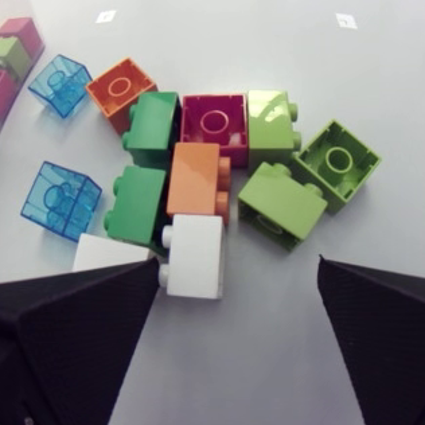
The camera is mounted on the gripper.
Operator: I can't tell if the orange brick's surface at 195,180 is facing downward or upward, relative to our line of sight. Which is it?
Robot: upward
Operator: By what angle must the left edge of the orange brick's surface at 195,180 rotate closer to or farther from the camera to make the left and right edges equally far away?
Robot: turn it closer to the camera by 6 degrees
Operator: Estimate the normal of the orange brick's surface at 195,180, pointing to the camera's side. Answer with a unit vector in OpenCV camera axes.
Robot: x=-0.05, y=-0.27, z=-0.96
